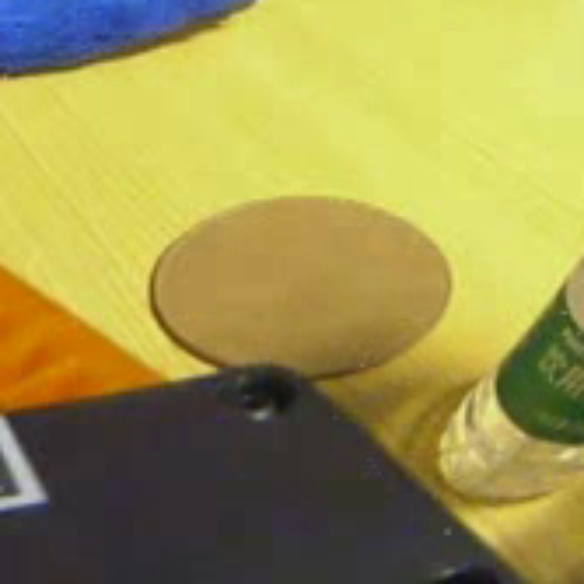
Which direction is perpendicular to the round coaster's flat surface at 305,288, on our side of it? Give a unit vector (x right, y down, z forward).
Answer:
(0.24, -0.69, -0.69)
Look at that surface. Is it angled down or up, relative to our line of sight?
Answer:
Up
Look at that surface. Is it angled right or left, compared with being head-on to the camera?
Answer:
Right
